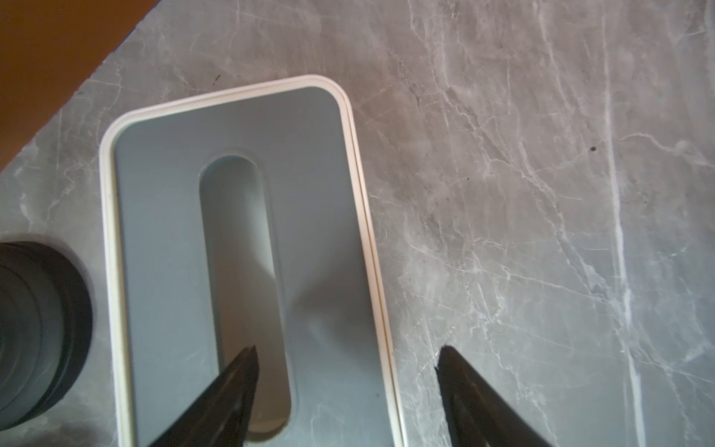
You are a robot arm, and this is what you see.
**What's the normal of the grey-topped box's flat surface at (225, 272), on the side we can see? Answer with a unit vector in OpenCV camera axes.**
[-0.01, -0.07, -1.00]

